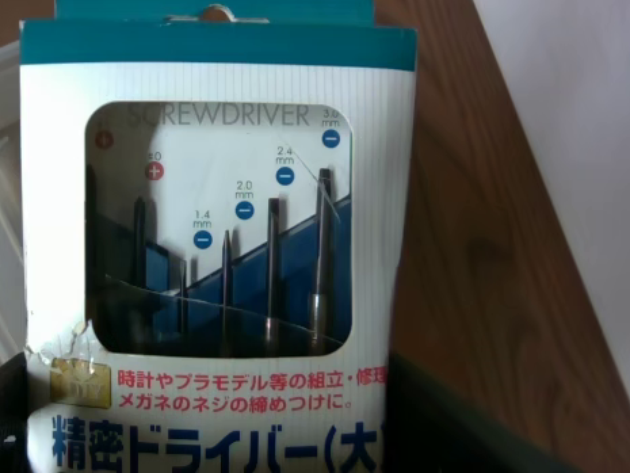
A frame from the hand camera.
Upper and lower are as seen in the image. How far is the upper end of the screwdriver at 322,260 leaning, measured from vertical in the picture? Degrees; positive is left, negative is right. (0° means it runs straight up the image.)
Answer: -3
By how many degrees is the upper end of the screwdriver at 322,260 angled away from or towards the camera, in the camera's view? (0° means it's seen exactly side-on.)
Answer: 1° away.
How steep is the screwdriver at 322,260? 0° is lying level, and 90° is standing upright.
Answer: 5°.
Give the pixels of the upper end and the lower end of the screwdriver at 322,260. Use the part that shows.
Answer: 326,168 and 318,355
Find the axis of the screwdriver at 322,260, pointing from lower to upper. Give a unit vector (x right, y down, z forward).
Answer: (0.05, -1.00, 0.07)
